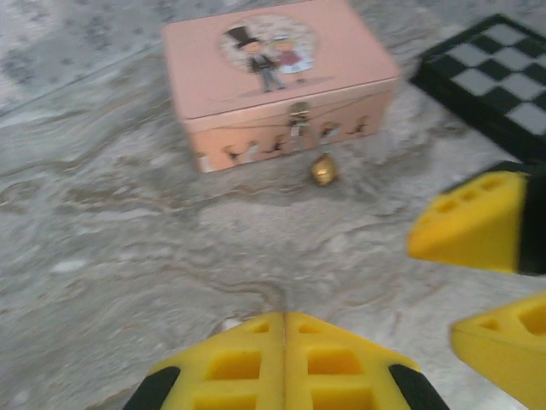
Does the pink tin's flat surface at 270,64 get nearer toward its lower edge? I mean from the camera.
Yes

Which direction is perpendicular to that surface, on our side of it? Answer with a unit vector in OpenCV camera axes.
[-0.01, -0.52, -0.85]

